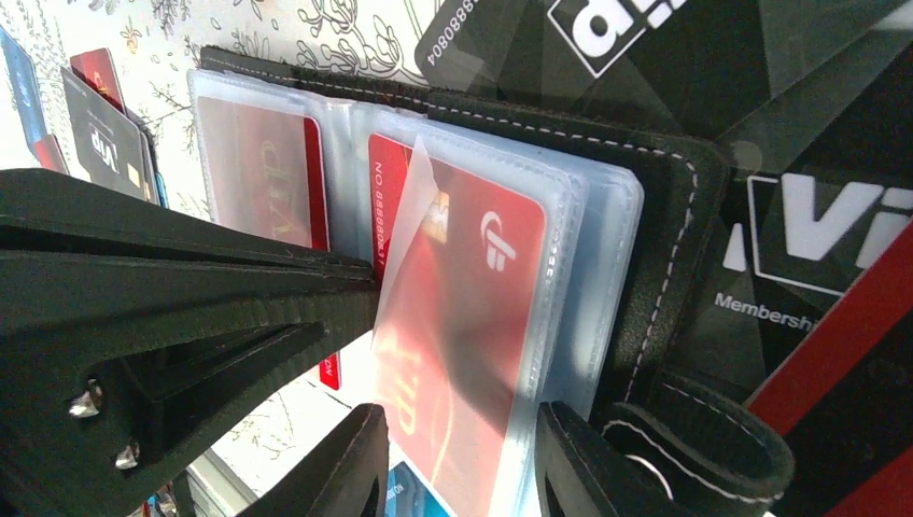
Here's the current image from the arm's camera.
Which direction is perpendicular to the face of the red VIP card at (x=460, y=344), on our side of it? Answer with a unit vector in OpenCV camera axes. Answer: (-0.72, 0.23, -0.66)
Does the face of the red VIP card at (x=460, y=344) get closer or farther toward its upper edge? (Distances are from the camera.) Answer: closer
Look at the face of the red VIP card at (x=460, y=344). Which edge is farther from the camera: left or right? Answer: left
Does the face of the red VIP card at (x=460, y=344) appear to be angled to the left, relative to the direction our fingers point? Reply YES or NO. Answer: YES
